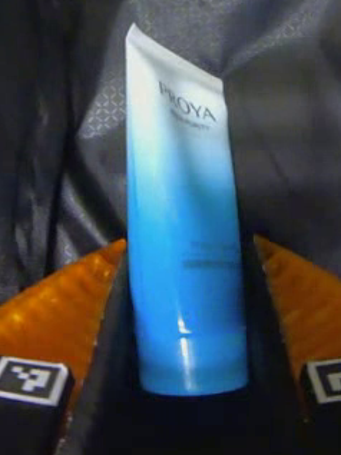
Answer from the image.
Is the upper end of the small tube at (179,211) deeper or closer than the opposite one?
deeper

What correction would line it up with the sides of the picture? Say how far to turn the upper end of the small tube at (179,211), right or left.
turn it 4° right

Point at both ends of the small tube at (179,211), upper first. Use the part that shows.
(168,23) and (195,395)

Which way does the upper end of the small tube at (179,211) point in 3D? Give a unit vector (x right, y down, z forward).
[-0.04, -0.96, 0.29]

